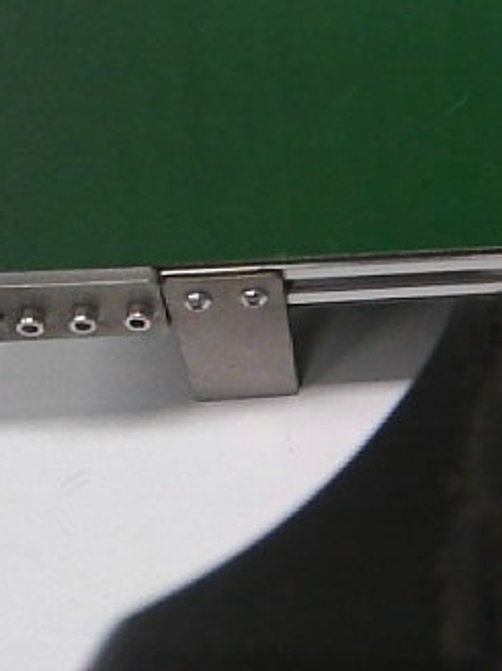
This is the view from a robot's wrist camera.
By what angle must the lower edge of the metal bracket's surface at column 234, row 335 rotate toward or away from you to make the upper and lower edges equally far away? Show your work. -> Normal (right, down, forward): x=-0.04, y=0.85, z=-0.53
Result: Turn it 58° toward me.
